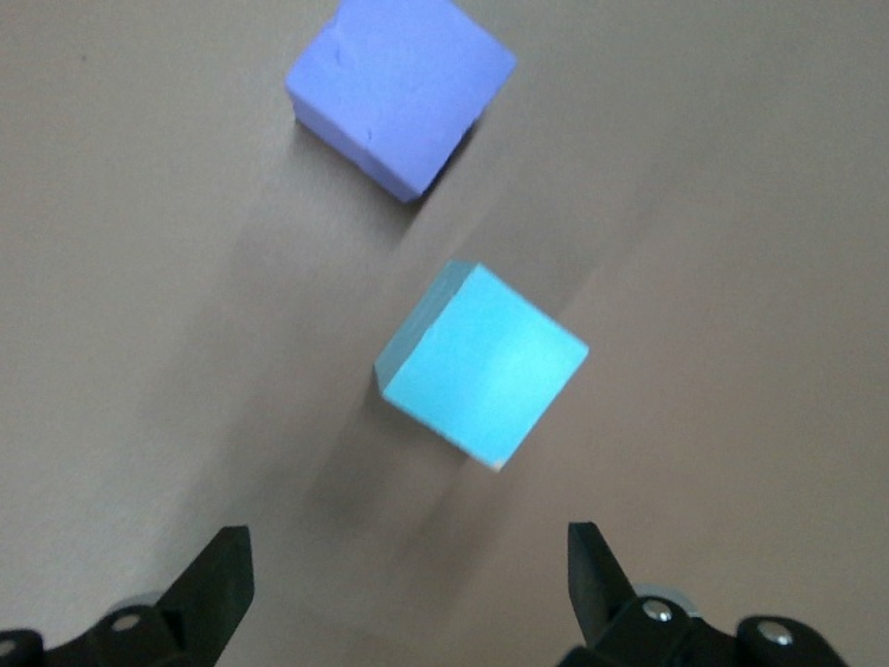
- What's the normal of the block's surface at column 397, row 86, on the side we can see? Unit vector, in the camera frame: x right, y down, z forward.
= x=0.16, y=0.17, z=-0.97
